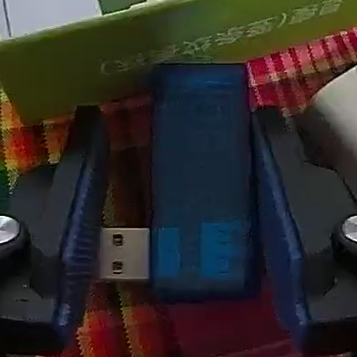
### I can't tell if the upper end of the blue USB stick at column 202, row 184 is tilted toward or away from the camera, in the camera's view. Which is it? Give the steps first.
Ends: upper column 205, row 64; lower column 199, row 303
Axis, lower to upper (right, down, forward): [0.04, -0.96, 0.26]
Result: Away from the camera

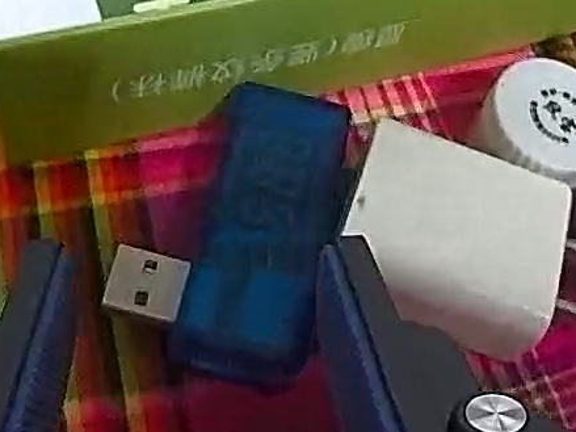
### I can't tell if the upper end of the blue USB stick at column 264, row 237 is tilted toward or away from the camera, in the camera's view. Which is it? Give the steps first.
Ends: upper column 298, row 93; lower column 229, row 380
Axis, lower to upper (right, down, forward): [0.19, -0.87, 0.45]
Result: Away from the camera

